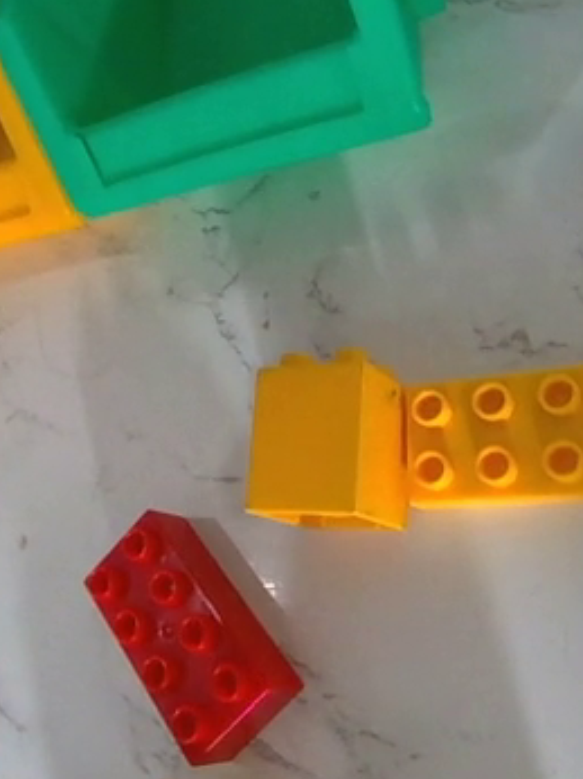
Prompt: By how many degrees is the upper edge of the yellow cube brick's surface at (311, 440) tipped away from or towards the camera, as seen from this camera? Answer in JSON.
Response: {"direction": "away", "degrees": 14}

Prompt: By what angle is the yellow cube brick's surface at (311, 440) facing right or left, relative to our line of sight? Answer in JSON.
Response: {"direction": "left", "degrees": 28}

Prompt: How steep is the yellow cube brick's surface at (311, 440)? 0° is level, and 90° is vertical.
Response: 1 degree

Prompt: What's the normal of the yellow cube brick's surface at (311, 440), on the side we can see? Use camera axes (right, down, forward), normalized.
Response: x=-0.48, y=-0.26, z=-0.84

